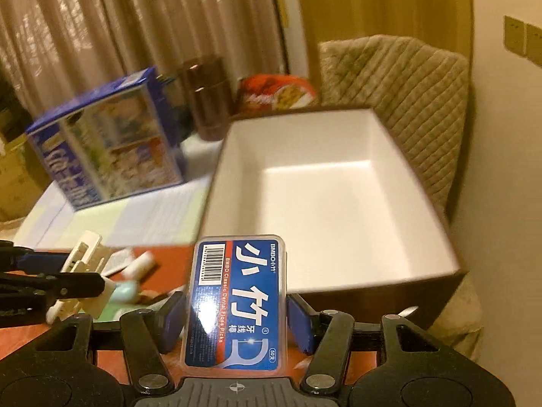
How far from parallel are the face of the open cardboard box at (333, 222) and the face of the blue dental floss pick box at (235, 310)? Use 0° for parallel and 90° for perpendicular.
11 degrees
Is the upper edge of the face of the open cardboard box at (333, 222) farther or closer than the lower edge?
farther
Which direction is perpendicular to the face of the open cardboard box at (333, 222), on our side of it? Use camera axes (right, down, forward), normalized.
(-0.13, -0.74, -0.66)
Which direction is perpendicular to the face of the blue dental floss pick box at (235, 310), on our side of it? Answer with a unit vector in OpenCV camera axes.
(0.01, -0.67, -0.74)
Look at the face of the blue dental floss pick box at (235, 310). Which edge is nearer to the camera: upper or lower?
lower
